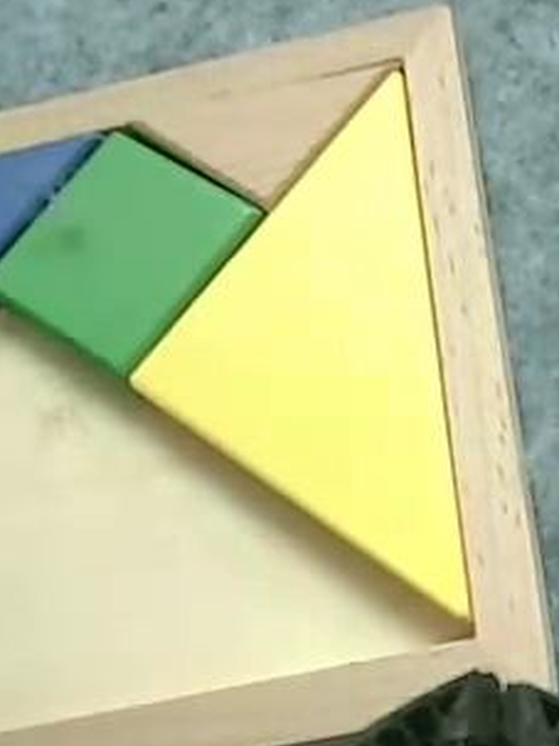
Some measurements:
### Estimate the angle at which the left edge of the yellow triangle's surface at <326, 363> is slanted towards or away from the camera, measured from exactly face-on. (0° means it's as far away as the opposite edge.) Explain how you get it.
Normal (right, down, forward): [-0.36, -0.42, -0.83]
Result: 21 degrees away from the camera

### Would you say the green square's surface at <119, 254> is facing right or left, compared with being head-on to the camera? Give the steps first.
Normal (right, down, forward): [-0.39, -0.43, -0.82]
Result: left

